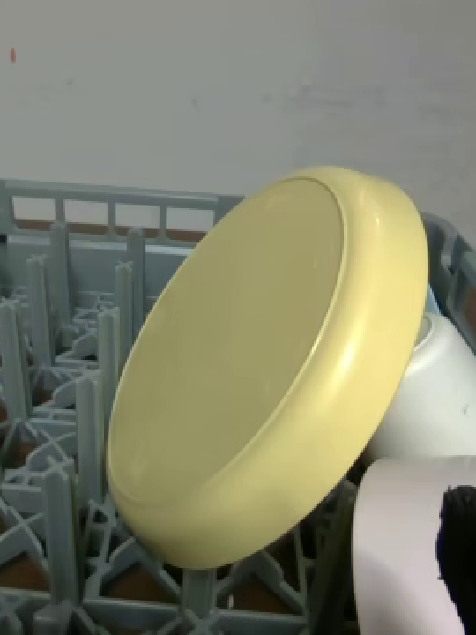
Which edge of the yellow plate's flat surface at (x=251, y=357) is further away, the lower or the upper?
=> Upper.
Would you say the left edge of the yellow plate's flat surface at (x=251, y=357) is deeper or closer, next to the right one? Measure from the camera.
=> Deeper.
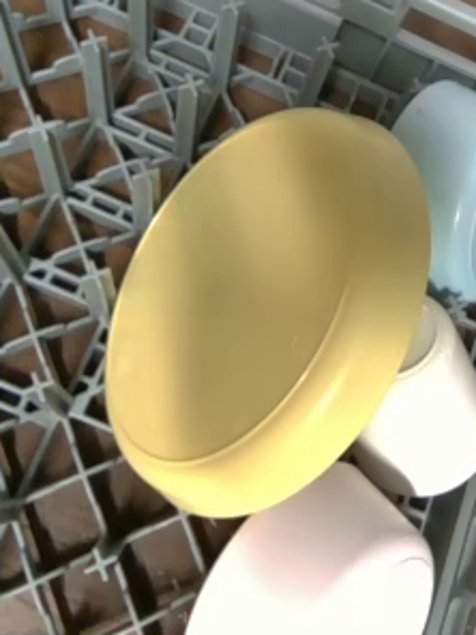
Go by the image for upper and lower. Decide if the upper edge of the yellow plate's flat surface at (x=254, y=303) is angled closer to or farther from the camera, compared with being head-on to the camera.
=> Farther.
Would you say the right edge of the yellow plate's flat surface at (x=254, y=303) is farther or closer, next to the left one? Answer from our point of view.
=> Closer.
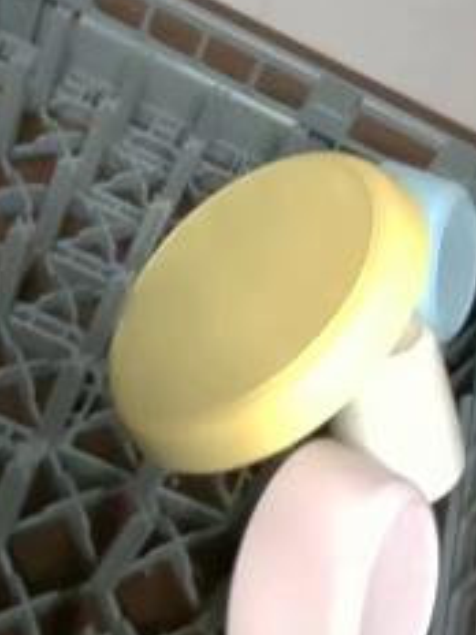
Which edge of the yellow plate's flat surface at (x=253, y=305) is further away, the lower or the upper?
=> Upper.
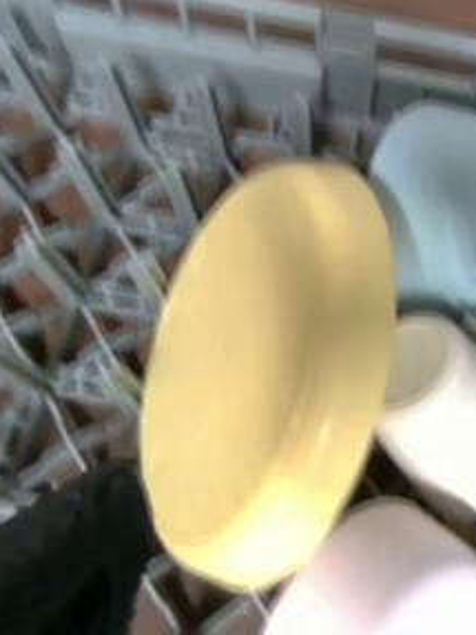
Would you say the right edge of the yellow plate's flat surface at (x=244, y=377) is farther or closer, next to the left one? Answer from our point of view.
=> Closer.
